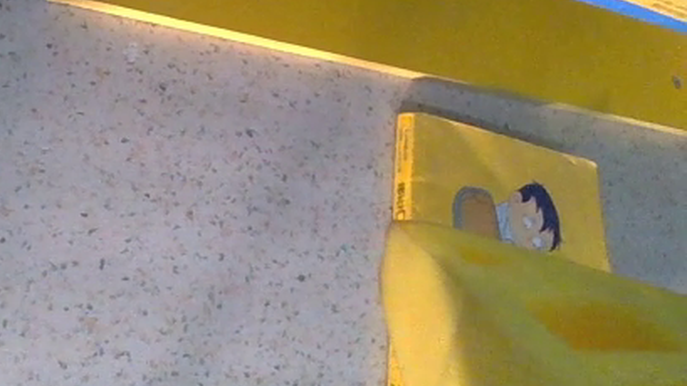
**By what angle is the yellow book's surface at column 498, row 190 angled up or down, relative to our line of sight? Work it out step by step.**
Normal (right, down, forward): (0.61, -0.03, -0.79)
Result: Up by 5°

